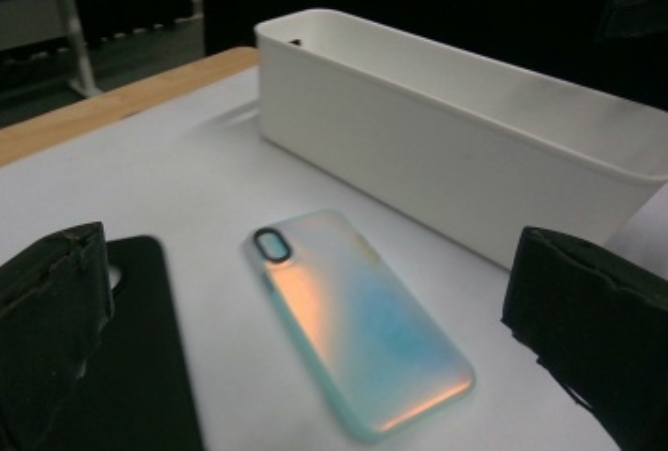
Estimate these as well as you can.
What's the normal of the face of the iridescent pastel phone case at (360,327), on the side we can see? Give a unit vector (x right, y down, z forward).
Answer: x=0.17, y=-0.73, z=-0.67
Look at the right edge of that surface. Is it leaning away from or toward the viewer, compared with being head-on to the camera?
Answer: away
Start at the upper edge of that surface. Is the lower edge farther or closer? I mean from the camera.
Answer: closer
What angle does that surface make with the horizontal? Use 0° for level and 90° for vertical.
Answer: 0°
